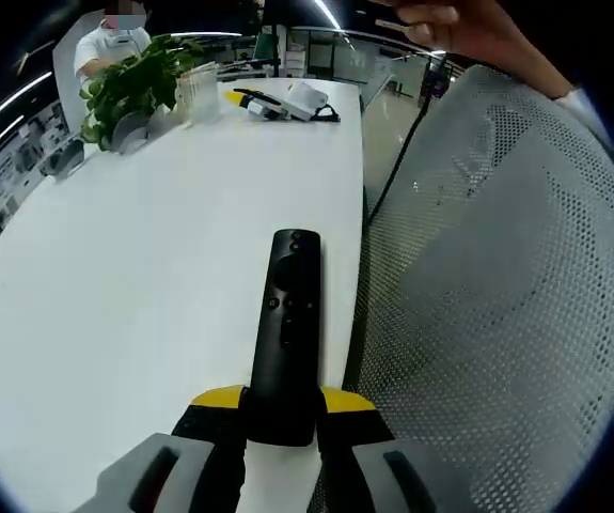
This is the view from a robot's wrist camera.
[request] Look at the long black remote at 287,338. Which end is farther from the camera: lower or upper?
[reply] Upper
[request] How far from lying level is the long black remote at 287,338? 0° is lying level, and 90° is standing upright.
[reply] 2°
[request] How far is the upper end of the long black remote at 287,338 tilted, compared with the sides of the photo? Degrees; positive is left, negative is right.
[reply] -8
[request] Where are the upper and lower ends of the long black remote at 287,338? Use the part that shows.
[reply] 300,229 and 272,444
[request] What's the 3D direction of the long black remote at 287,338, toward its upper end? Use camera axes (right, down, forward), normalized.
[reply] (0.07, -0.80, 0.59)
